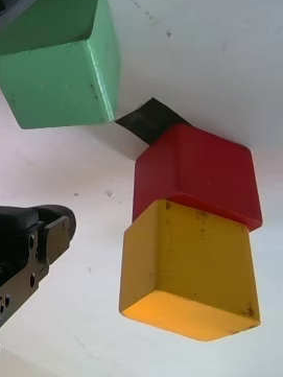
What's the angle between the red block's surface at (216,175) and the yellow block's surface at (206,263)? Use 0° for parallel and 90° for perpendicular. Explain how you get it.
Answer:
Normal (right, down, forward): [0.49, -0.47, -0.73]
Other normal: [0.42, -0.46, -0.78]
Result: 5°
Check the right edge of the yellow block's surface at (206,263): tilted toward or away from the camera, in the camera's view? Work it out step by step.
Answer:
Normal (right, down, forward): [0.42, -0.46, -0.78]
Result: Away
